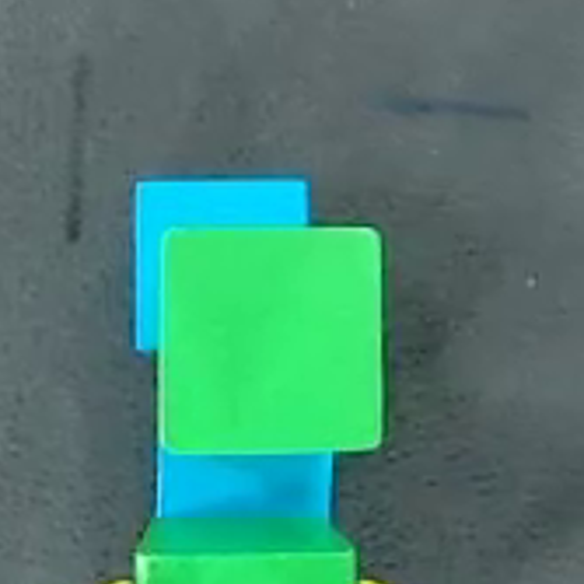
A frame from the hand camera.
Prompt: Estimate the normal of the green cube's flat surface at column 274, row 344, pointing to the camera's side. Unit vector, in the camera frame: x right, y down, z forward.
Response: [0.12, -0.09, -0.99]

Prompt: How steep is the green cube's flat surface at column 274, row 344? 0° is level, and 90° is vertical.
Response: 1 degree.

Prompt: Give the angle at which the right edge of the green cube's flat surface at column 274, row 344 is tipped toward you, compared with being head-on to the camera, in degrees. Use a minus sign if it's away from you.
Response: -5

